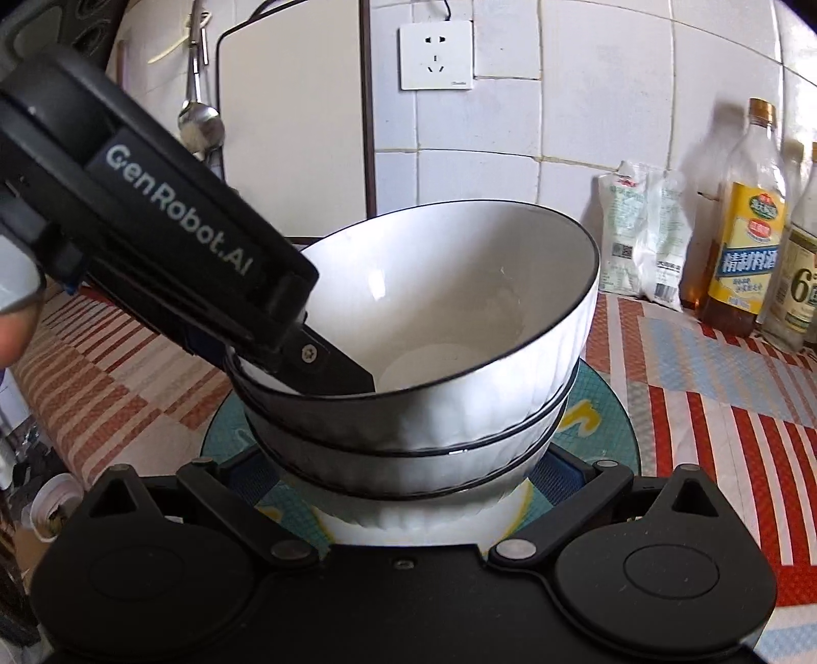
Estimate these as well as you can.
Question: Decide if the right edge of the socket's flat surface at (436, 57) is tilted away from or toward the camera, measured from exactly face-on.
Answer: toward

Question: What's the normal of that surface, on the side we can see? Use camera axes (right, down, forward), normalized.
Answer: (-0.38, 0.48, -0.79)

